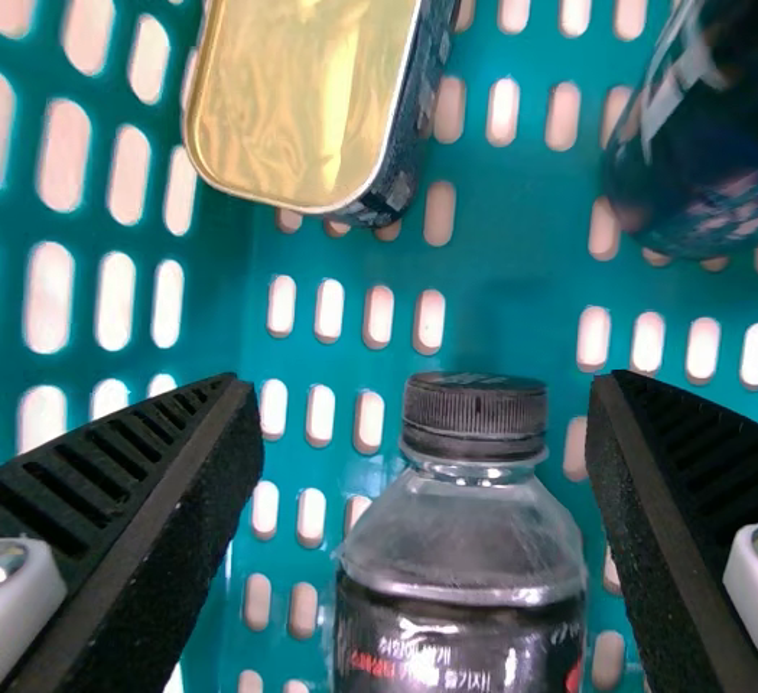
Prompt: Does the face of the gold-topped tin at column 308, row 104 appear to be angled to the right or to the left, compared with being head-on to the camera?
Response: to the left

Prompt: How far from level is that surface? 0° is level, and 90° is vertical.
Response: 1 degree

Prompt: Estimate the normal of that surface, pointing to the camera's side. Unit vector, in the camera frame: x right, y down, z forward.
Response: x=-0.24, y=0.05, z=-0.97

